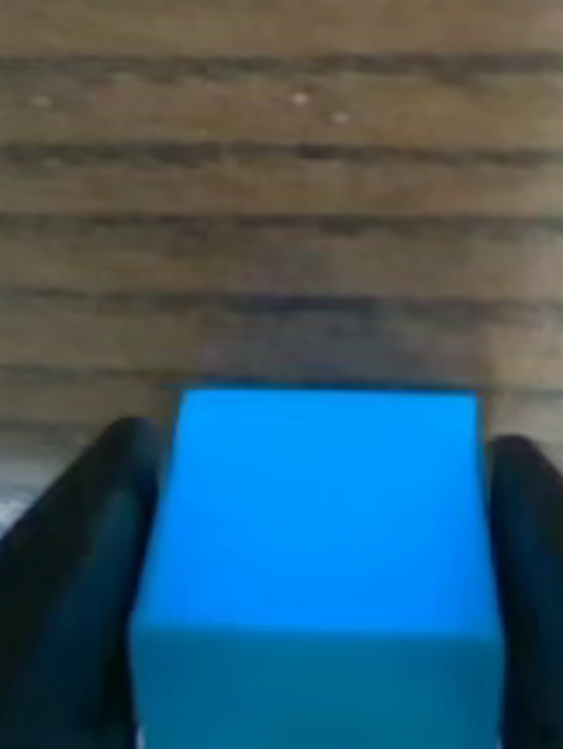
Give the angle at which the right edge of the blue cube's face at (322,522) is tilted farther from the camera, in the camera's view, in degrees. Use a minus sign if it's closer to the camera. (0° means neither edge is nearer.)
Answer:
3
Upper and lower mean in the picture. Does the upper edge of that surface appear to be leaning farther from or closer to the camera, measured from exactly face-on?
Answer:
farther
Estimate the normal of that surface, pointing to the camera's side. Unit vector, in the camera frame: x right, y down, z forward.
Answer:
(0.02, -0.80, -0.60)
